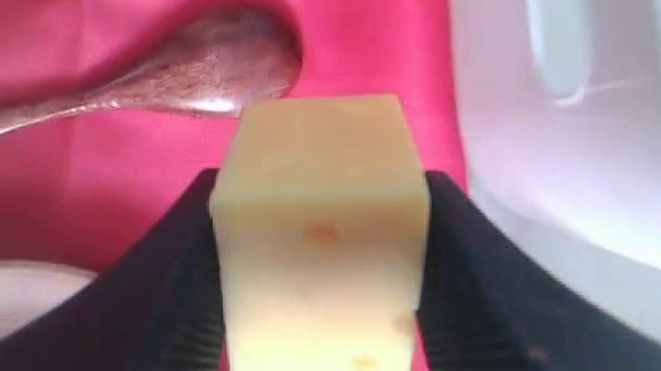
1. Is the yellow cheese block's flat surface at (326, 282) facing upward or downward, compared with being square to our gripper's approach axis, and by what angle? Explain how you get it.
Normal (right, down, forward): (0.04, 0.65, -0.76)
Fingers: (-0.03, -0.55, 0.83)
Result: Downward by 7 deg.
